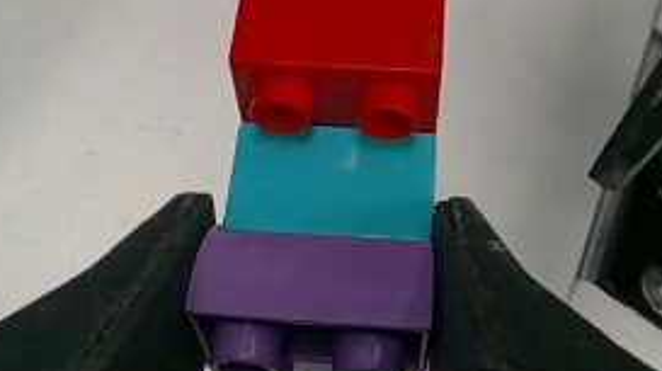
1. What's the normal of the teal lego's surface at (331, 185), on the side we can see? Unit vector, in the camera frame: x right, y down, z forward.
x=-0.04, y=-0.35, z=-0.94
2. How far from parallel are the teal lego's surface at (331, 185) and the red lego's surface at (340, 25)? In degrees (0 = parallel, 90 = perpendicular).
5°.
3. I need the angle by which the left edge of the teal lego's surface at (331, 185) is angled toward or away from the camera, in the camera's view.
Away by 3°.
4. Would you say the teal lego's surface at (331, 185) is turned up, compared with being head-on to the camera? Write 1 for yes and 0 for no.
1
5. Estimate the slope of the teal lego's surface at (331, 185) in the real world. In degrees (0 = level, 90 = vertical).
26°.
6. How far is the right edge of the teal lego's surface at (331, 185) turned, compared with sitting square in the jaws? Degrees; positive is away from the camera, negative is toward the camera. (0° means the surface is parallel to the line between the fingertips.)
-2
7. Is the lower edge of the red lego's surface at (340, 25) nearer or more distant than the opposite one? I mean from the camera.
Nearer.
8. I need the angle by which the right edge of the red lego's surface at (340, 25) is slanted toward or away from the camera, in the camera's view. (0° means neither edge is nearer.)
Toward by 2°.
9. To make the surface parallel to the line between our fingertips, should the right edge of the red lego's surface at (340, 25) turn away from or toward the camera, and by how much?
Turn it away from the camera by 2°.
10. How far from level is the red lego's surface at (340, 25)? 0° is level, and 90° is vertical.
26°.
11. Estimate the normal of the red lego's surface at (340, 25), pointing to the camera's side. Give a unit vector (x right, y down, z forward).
x=-0.04, y=-0.44, z=-0.90
